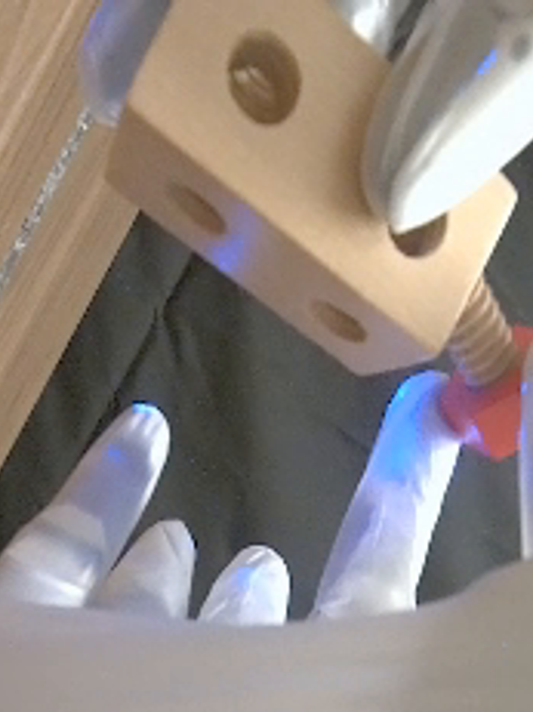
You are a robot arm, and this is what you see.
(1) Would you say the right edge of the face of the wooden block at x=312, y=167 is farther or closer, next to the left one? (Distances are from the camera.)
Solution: farther
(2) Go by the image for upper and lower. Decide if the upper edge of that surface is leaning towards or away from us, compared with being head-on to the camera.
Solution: away from us
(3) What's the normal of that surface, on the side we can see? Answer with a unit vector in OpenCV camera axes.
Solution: (0.25, -0.13, -0.96)
